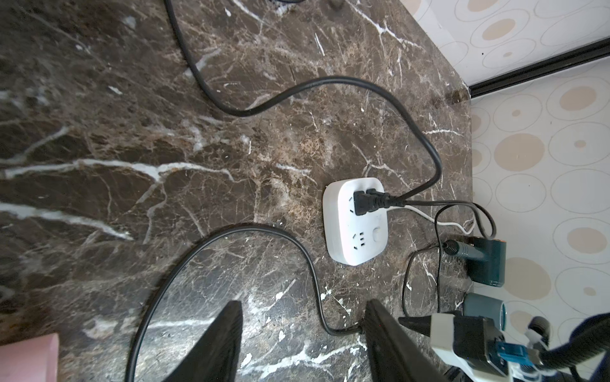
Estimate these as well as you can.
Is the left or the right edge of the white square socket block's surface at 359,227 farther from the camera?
right
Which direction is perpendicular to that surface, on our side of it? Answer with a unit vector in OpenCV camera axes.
x=0.61, y=-0.04, z=-0.79
